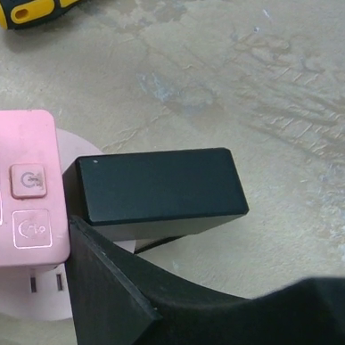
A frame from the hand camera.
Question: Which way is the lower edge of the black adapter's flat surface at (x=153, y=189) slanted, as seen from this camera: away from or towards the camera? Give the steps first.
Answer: Normal (right, down, forward): [0.21, -0.26, -0.94]
Result: towards the camera

